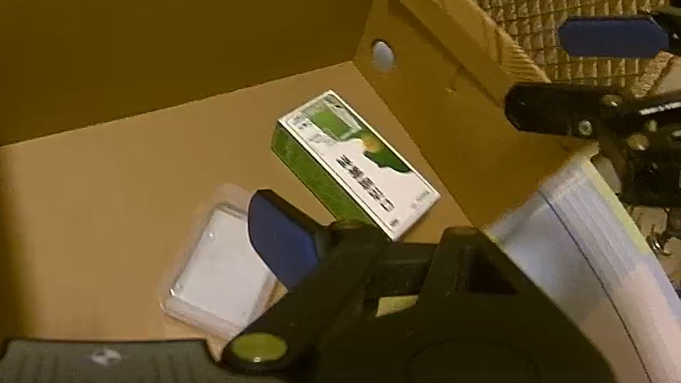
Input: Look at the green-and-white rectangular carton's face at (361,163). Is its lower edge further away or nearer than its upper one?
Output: Nearer
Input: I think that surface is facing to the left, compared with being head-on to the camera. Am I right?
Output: No
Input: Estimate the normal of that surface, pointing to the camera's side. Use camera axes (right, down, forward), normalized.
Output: (0.30, -0.55, -0.78)
